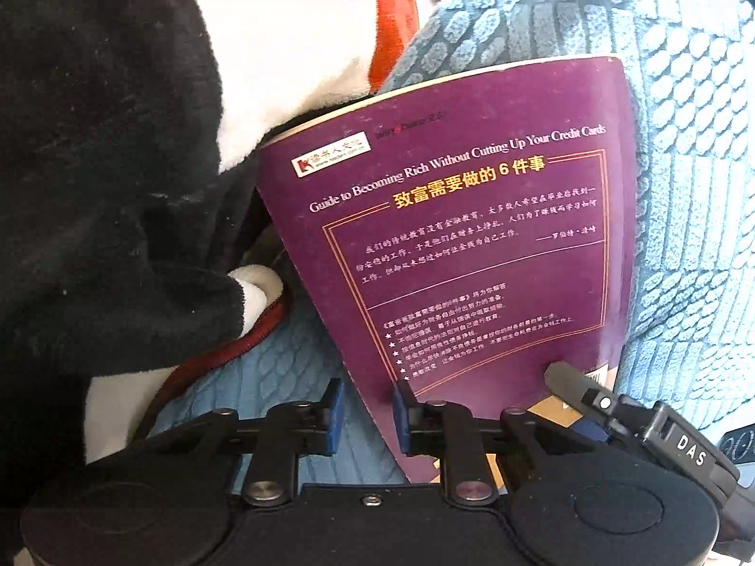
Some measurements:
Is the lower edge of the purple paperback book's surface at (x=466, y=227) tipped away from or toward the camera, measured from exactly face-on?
Away from the camera
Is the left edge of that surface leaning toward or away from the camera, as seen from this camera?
Toward the camera
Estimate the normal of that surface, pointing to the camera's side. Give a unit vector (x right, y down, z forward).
(0.13, 0.45, -0.89)
